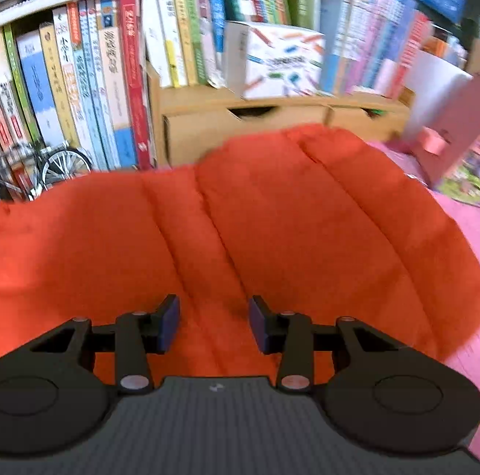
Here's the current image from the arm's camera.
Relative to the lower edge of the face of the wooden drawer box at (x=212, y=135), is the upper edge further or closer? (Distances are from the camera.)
closer
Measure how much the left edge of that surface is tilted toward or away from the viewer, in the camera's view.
toward the viewer by 24 deg
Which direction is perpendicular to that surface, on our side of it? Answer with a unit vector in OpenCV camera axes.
[0.43, 0.69, -0.58]
